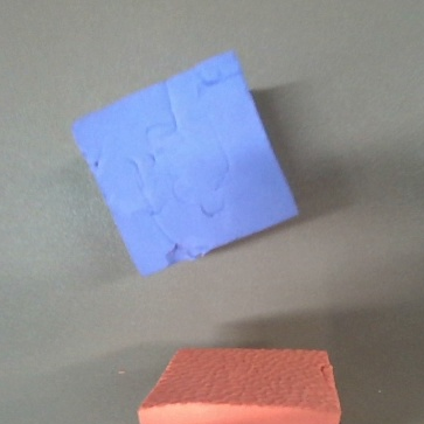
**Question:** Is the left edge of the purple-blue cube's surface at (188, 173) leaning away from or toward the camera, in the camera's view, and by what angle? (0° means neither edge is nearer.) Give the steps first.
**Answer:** Normal (right, down, forward): x=-0.05, y=0.06, z=-1.00
Result: away from the camera by 6 degrees

